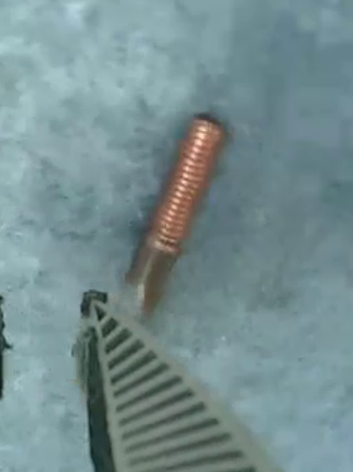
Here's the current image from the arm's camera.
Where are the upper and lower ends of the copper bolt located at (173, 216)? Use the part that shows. (213, 116) and (134, 312)
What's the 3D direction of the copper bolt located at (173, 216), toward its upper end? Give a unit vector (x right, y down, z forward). (0.33, -0.81, -0.48)
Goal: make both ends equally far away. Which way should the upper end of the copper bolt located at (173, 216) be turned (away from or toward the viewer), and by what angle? turn it 28° away from the viewer
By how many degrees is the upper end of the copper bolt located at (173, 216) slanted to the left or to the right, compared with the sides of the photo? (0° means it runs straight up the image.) 22° right
